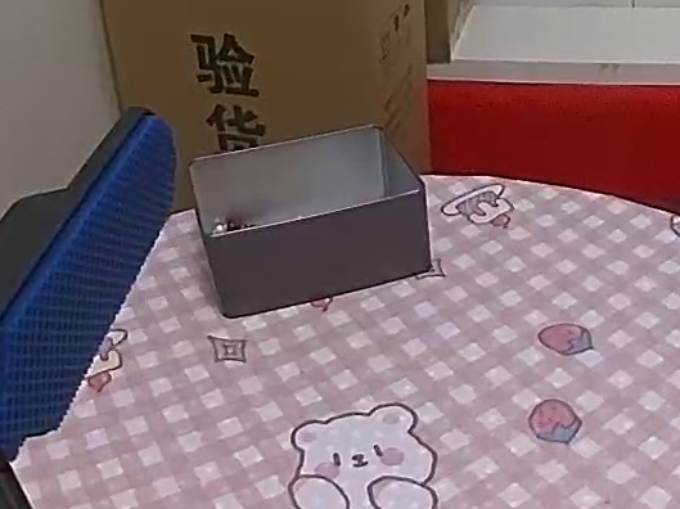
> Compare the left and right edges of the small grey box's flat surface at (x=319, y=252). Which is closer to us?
Left.
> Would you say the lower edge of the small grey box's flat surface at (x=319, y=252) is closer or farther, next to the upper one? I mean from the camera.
Farther.
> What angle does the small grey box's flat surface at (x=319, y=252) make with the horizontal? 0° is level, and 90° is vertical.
89 degrees.
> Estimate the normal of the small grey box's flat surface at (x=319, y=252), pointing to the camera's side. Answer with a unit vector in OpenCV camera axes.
(0.28, 0.56, -0.78)
